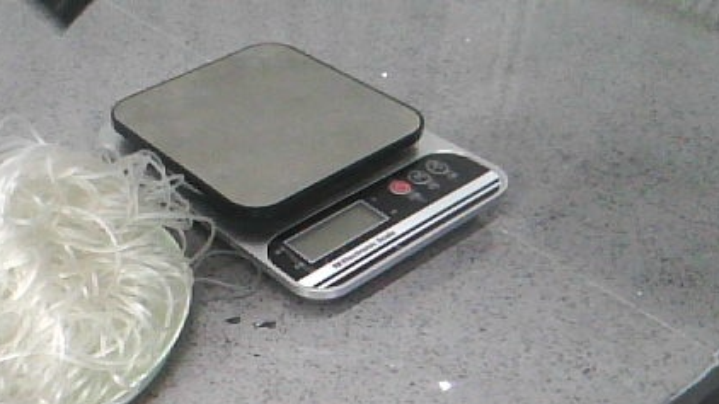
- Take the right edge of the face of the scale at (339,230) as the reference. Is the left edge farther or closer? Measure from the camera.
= Closer.
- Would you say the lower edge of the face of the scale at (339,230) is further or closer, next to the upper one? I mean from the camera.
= Closer.
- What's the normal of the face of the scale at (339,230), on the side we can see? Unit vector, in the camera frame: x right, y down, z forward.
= [0.13, -0.77, -0.63]
